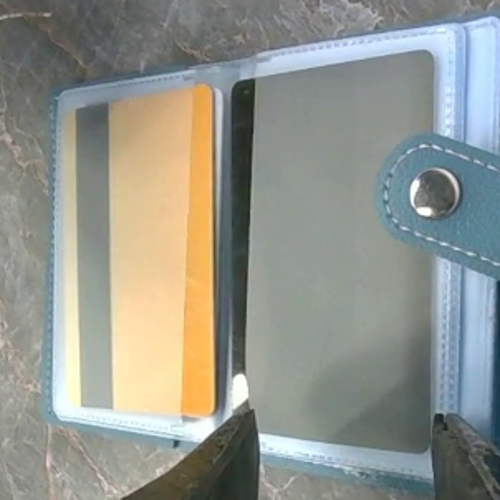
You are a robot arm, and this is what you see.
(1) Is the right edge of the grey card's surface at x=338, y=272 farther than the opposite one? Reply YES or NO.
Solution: NO
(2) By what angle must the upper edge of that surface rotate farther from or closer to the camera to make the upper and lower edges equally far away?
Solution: Turn it closer to the camera by 1 degree.
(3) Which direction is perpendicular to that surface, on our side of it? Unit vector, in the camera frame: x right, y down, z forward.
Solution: x=-0.59, y=-0.04, z=-0.81
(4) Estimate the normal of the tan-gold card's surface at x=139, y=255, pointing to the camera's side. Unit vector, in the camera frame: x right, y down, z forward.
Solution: x=-0.59, y=-0.08, z=-0.80
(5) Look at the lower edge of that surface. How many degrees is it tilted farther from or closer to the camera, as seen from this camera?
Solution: Closer by 5 degrees.
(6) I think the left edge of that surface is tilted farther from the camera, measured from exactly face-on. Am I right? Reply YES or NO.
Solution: YES
